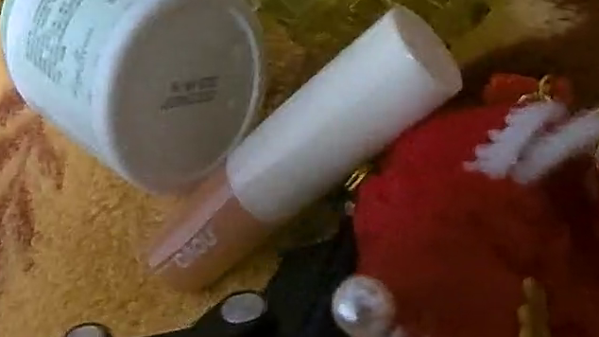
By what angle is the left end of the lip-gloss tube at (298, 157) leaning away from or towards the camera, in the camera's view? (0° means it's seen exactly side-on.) Away by 39°
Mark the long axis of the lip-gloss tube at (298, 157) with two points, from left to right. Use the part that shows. (163, 278) and (439, 38)
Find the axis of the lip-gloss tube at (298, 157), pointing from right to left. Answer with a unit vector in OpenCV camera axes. [-0.63, 0.53, 0.57]
